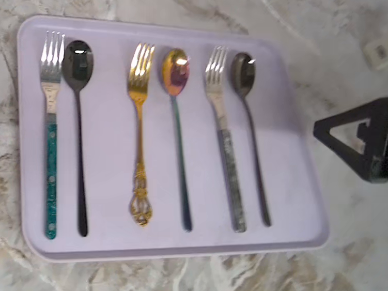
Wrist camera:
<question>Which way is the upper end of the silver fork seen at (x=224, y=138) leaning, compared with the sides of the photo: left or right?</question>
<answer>left</answer>
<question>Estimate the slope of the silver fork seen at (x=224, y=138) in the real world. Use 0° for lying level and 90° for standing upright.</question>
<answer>1 deg</answer>
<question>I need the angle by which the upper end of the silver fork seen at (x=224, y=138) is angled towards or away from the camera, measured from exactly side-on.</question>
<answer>17 deg away from the camera</answer>
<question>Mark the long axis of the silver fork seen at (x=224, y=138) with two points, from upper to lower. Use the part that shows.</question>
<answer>(x=208, y=48) and (x=241, y=232)</answer>
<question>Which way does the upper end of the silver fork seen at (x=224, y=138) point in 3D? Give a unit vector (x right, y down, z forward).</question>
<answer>x=-0.13, y=-0.95, z=0.27</answer>
